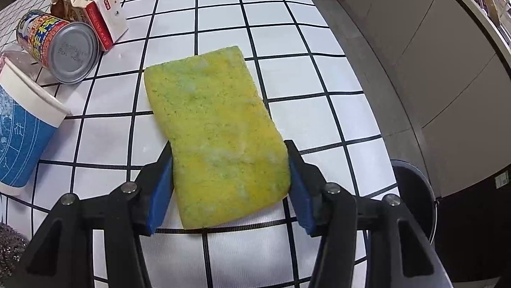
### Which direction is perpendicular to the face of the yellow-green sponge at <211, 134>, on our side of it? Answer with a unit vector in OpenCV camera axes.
x=0.11, y=-0.30, z=-0.95

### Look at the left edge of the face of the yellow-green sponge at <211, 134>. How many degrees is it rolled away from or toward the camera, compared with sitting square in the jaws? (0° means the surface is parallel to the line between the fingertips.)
1 degree away from the camera

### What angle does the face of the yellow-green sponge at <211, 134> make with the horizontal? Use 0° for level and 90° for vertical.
3 degrees

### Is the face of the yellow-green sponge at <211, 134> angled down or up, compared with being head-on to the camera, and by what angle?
20 degrees up

